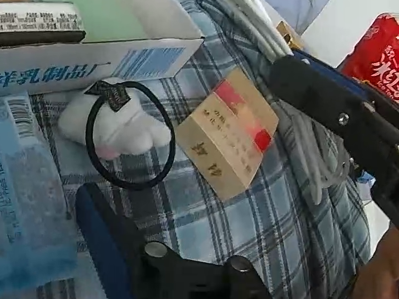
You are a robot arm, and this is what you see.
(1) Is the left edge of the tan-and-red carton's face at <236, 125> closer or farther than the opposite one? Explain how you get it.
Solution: Normal (right, down, forward): x=0.61, y=-0.44, z=-0.66
Result: closer
